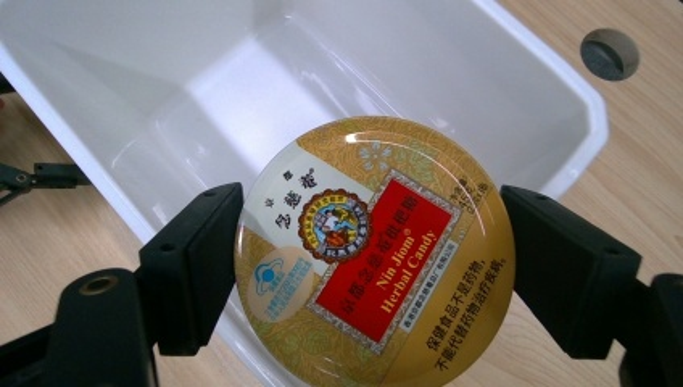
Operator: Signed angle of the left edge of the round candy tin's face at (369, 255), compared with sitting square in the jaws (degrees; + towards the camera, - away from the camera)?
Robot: -1
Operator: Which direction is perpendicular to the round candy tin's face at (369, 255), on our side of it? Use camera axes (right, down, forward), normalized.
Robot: [-0.02, -0.05, -1.00]
